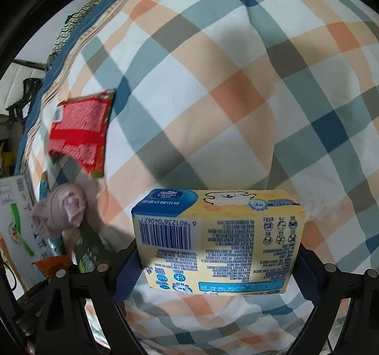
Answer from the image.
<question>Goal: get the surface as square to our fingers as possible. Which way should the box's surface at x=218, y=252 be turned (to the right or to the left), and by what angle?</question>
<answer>turn it to the right by 3 degrees</answer>
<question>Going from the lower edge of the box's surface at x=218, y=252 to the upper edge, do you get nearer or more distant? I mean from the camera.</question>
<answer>nearer</answer>
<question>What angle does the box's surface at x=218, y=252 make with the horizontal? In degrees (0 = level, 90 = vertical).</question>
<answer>6 degrees</answer>
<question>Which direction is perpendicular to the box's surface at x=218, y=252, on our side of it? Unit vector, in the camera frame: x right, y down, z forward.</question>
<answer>(-0.21, 0.16, -0.97)</answer>
